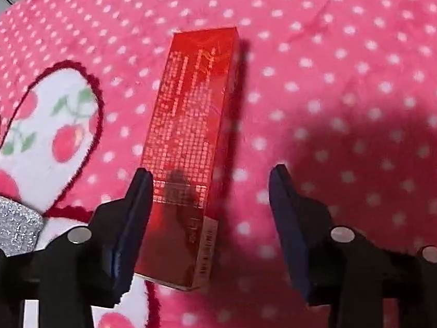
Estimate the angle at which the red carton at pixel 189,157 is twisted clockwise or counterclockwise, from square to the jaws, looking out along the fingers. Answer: Clockwise by 5 deg.
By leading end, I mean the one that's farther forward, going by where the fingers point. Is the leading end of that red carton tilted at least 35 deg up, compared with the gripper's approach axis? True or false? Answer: True.
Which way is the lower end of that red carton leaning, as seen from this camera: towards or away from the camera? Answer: Towards.
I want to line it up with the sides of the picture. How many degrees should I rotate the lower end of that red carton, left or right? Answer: Turn it right by 5 deg.
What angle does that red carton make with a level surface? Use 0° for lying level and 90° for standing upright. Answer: 0 deg.
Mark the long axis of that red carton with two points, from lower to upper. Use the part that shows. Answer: 178,290 and 202,23
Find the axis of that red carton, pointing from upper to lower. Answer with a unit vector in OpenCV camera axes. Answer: [-0.05, 0.96, -0.26]
